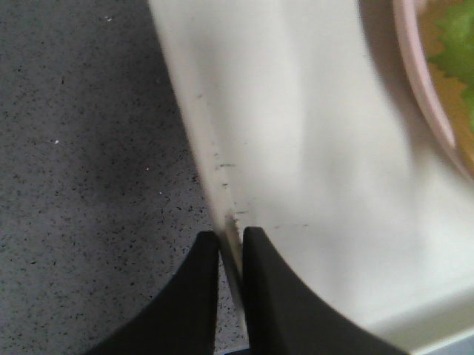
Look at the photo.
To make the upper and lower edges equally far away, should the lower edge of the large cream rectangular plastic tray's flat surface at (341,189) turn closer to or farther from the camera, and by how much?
turn it closer to the camera by 7°
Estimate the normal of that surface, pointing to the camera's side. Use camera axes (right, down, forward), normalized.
[0.00, 0.09, -1.00]
